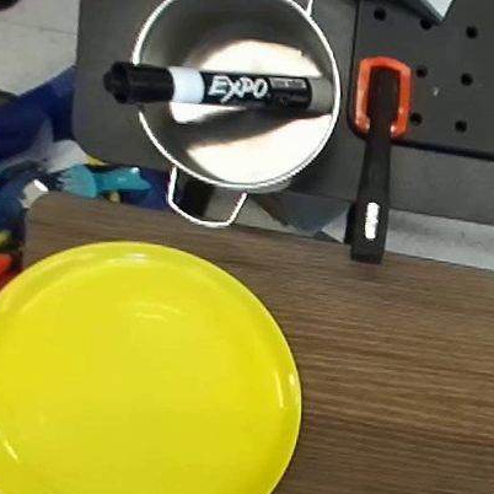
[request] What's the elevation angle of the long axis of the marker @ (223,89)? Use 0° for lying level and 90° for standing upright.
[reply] 19 degrees
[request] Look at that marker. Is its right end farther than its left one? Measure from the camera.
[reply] yep
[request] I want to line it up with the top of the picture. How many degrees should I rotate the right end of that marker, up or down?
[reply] turn it up by 5 degrees
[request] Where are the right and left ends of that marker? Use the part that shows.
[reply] (333,98) and (103,79)
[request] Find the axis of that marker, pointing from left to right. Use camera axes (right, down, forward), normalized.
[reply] [0.98, -0.04, 0.19]
